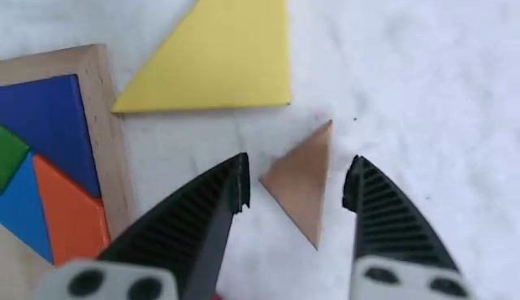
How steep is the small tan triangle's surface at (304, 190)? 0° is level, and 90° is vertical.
5 degrees.
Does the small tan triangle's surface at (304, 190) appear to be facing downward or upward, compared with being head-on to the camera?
Down.
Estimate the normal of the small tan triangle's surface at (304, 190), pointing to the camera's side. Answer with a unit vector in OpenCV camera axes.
x=-0.07, y=0.31, z=-0.95
